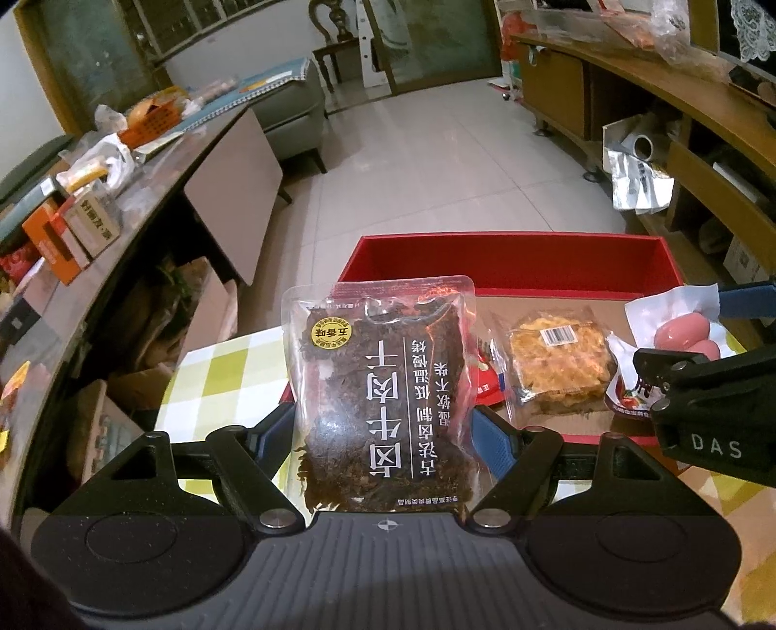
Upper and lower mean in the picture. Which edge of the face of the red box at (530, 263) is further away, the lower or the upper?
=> the lower edge
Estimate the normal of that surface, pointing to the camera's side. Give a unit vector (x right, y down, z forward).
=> (-0.27, 0.73, -0.62)
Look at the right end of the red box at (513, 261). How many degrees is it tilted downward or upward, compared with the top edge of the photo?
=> 3 degrees downward
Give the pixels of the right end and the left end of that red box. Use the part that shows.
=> (682, 276) and (339, 258)
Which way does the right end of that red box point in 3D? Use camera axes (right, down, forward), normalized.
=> (0.94, 0.06, -0.34)
